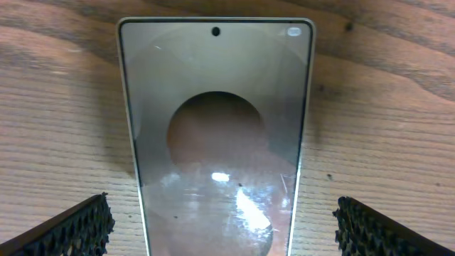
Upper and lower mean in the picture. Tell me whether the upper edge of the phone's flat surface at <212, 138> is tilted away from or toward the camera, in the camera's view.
Toward the camera
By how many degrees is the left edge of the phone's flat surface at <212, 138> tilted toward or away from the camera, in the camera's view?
0°
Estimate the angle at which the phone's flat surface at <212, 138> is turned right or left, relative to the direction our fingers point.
4° right
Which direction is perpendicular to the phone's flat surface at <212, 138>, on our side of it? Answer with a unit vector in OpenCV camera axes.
(0.06, 0.34, -0.94)
